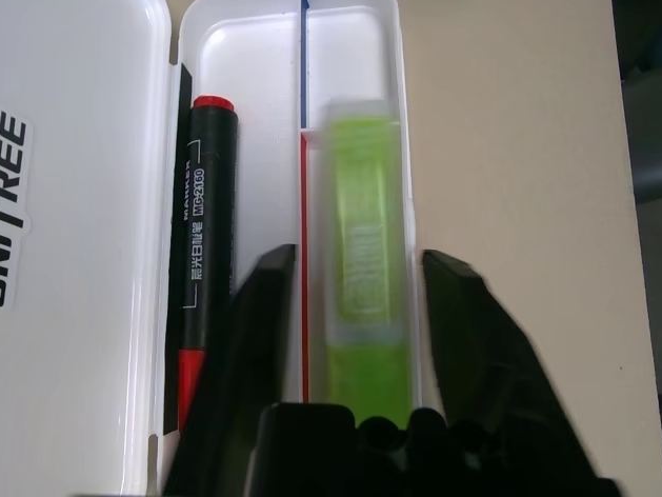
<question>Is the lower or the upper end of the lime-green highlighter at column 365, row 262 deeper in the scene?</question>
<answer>Upper.</answer>
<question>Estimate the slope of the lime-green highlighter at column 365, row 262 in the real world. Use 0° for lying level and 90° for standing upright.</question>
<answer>3°.</answer>
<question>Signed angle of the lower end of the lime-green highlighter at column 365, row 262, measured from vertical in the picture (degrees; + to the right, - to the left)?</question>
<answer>2</answer>
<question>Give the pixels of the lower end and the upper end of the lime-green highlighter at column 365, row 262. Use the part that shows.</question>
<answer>column 369, row 427 and column 360, row 103</answer>
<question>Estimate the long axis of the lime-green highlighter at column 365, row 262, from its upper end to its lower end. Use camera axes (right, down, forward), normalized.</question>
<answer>(0.01, 0.97, -0.22)</answer>
